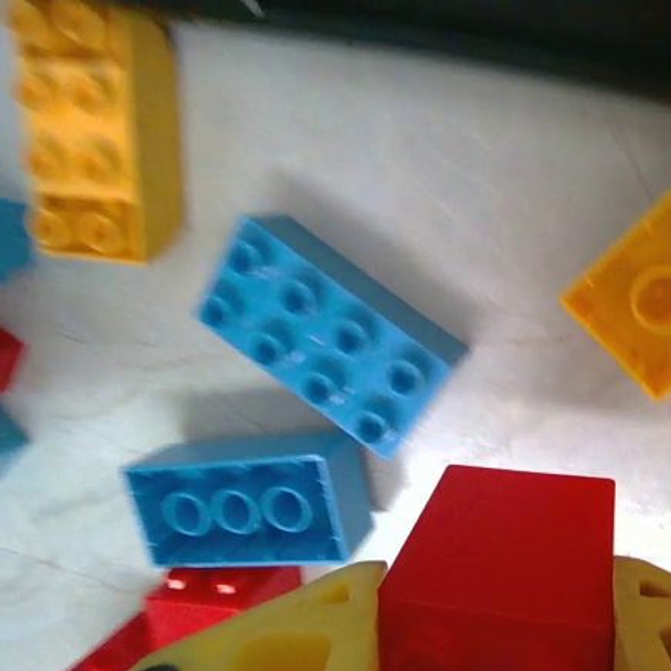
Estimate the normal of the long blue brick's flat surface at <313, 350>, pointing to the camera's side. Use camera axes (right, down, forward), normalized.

x=-0.44, y=0.19, z=-0.88

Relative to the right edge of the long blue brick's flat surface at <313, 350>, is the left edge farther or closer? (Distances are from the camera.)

Farther

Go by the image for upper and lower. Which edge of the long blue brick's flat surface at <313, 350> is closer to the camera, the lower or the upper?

Upper

